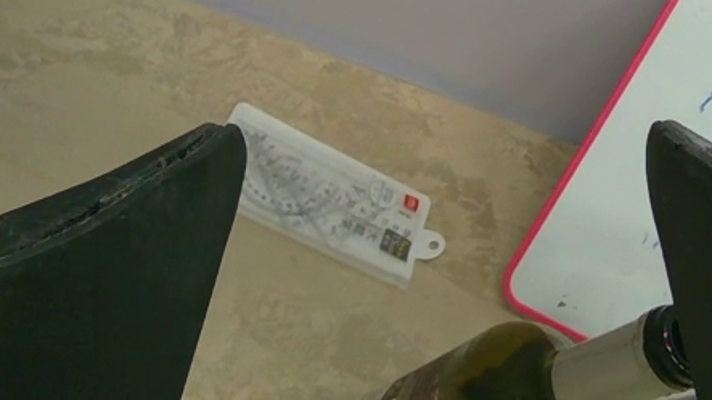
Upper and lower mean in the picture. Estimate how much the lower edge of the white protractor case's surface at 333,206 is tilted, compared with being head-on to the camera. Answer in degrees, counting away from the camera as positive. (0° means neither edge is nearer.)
-23

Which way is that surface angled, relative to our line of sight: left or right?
right

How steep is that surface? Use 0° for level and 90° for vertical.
1°

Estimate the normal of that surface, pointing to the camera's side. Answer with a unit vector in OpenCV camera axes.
(0.34, -0.38, -0.86)

